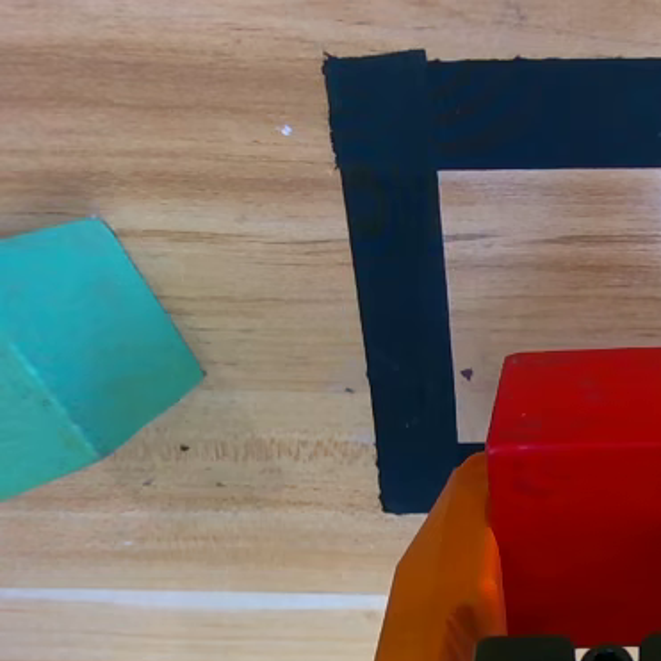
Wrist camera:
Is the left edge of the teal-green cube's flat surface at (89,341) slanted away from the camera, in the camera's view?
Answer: no
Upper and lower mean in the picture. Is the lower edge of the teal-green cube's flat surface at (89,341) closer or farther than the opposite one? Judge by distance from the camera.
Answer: closer
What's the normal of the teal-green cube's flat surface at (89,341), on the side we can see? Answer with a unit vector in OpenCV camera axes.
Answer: x=0.83, y=-0.37, z=-0.42
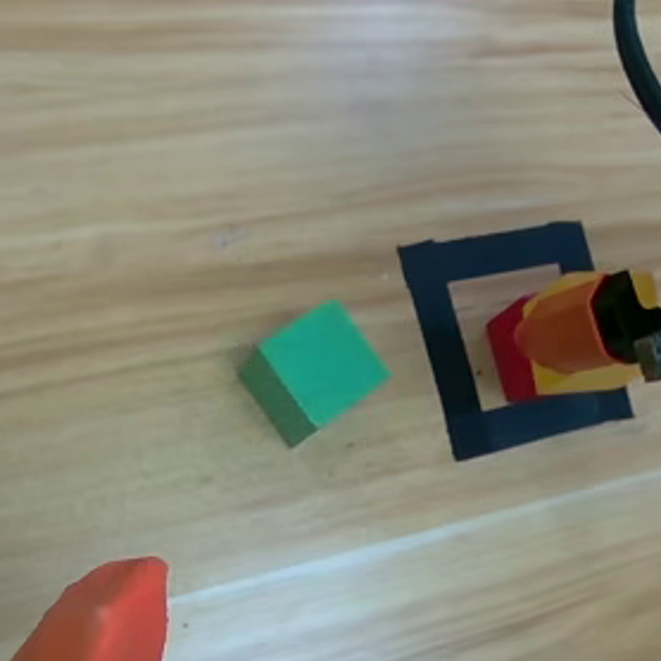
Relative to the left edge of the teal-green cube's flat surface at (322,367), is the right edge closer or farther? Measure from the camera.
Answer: farther
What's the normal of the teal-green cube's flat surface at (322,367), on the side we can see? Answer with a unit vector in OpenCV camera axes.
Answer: x=0.28, y=-0.31, z=-0.91
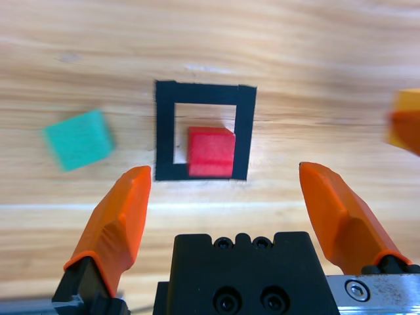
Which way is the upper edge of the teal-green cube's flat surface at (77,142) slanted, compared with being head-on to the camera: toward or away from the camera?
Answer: toward
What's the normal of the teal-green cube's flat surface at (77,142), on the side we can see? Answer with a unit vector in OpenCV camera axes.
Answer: x=0.15, y=0.26, z=-0.95
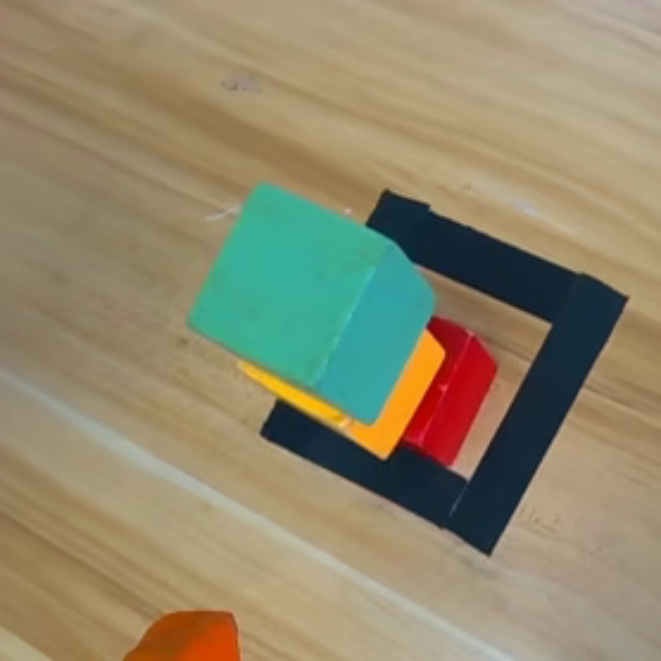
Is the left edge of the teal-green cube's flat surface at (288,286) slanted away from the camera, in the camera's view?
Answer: yes
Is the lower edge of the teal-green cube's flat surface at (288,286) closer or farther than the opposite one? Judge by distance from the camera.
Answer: closer
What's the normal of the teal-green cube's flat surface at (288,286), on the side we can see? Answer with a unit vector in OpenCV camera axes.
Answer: x=-0.37, y=-0.31, z=-0.88
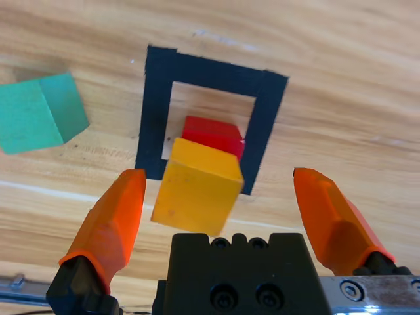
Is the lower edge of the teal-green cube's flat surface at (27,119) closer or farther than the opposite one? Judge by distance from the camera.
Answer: farther
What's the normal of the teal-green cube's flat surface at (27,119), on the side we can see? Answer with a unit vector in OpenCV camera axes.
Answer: x=0.04, y=0.38, z=-0.92
